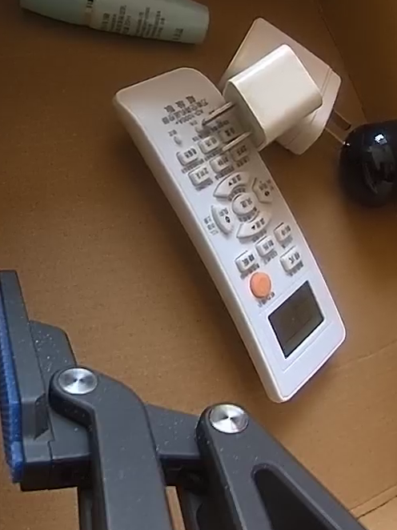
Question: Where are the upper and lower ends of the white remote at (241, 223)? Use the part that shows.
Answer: (148, 70) and (315, 384)

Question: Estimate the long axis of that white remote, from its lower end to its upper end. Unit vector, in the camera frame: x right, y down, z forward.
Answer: x=-0.48, y=-0.87, z=-0.10

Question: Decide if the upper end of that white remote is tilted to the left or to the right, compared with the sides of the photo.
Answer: left

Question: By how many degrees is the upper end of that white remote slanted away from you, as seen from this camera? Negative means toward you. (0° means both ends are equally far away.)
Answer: -5

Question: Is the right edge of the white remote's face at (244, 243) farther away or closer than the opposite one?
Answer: farther away

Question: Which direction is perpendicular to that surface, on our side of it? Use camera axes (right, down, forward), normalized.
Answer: x=0.50, y=-0.18, z=-0.85

